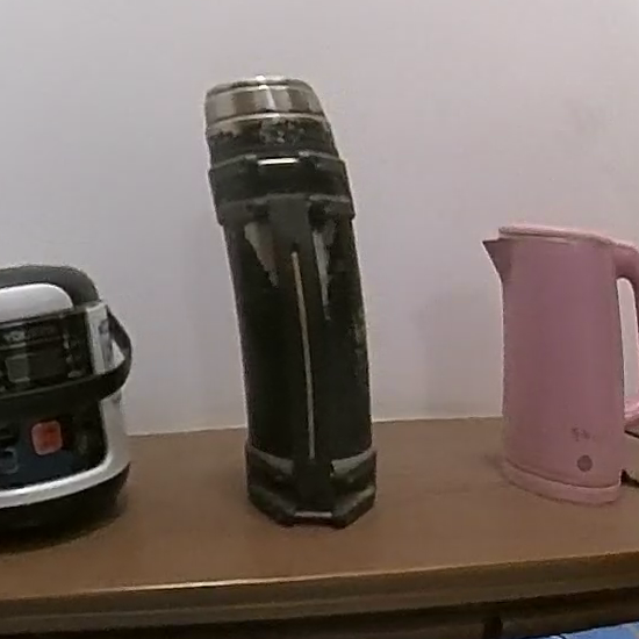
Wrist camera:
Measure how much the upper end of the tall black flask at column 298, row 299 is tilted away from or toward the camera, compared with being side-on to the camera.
Toward by 2°

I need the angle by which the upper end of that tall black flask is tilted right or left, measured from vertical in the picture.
Left by 8°

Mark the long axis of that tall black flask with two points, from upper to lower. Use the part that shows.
column 251, row 76 and column 312, row 526

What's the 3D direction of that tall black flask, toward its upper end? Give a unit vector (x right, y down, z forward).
(-0.07, -1.00, -0.07)

